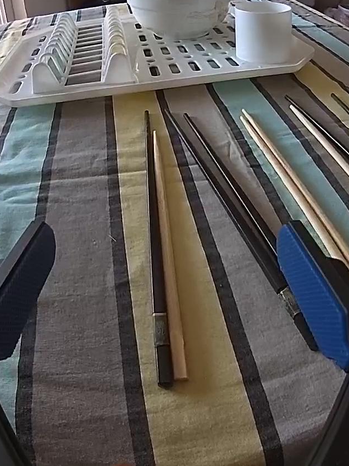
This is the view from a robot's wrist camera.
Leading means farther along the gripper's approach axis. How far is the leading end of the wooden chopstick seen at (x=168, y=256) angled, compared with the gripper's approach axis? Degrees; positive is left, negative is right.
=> 4
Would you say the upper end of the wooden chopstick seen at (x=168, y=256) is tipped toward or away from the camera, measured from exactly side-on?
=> away from the camera
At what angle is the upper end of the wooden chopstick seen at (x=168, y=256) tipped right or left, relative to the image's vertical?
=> left by 6°
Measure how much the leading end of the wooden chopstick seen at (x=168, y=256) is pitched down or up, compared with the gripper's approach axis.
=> up by 19°
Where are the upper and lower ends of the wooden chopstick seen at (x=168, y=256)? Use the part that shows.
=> (x=155, y=130) and (x=181, y=380)
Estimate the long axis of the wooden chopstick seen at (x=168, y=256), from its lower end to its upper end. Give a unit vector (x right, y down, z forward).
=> x=-0.10, y=-0.77, z=0.63
